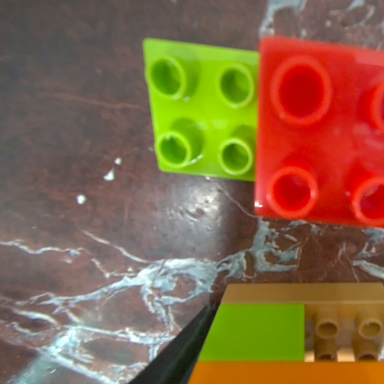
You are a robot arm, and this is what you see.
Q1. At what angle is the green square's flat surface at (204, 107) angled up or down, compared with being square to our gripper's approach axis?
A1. 5 deg up

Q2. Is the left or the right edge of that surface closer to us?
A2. right

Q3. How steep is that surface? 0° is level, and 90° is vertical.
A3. 2 deg

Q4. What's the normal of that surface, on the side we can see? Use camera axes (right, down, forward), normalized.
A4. (-0.46, 0.38, -0.80)

